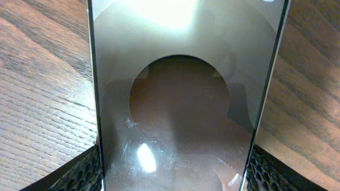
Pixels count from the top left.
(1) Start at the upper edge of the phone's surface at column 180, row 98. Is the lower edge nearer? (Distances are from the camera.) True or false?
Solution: false
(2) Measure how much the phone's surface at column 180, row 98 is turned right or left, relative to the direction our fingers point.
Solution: 1° right
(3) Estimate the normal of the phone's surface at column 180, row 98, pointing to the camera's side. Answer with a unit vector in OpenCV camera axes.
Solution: [0.01, 0.31, -0.95]
